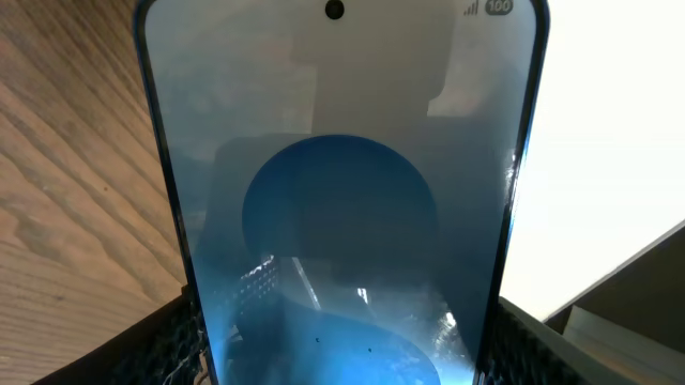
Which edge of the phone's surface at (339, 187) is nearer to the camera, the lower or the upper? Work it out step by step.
Normal (right, down, forward): x=-0.07, y=0.33, z=-0.94
Result: Upper
